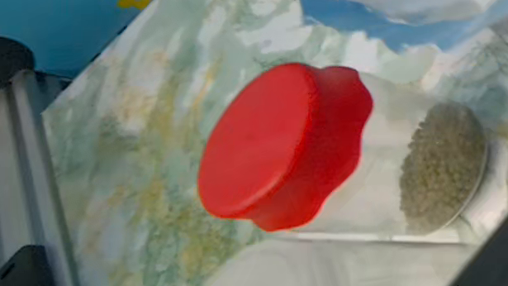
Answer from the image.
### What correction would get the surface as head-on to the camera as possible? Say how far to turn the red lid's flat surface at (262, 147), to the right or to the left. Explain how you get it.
Normal (right, down, forward): x=-0.77, y=-0.26, z=-0.58
Result: Turn it right by 52 deg

